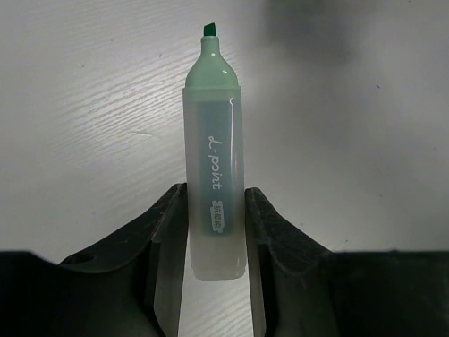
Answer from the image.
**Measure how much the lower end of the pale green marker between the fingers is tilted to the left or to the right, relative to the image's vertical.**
Right by 2°.

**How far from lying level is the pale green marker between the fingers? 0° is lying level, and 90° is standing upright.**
14°.

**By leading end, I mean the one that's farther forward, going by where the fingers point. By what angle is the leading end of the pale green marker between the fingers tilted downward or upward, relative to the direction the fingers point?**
Up by 41°.

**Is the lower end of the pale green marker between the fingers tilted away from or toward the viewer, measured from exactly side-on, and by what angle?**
Away by 1°.

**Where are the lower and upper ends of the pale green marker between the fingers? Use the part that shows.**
[219, 279] and [208, 23]

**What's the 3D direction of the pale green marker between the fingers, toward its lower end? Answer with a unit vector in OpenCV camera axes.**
x=0.04, y=1.00, z=0.07

